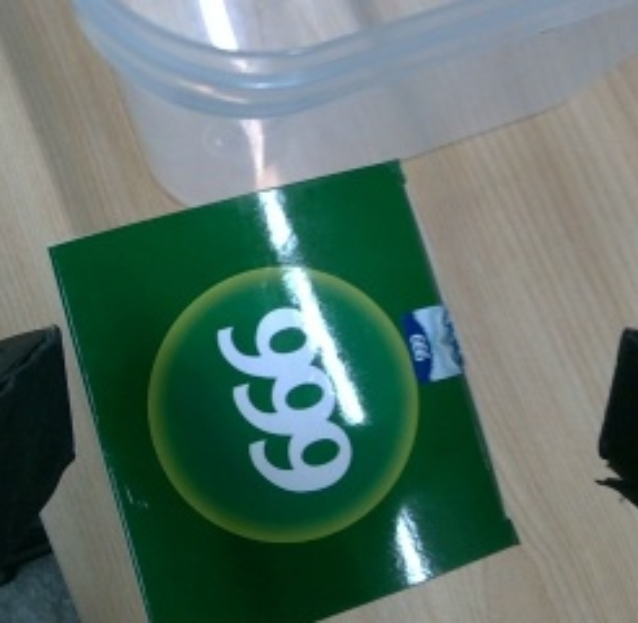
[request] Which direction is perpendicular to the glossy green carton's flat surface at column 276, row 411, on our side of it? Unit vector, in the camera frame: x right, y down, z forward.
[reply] [0.17, -0.09, -0.98]
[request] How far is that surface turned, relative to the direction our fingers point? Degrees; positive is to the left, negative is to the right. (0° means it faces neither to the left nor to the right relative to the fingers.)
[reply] -6
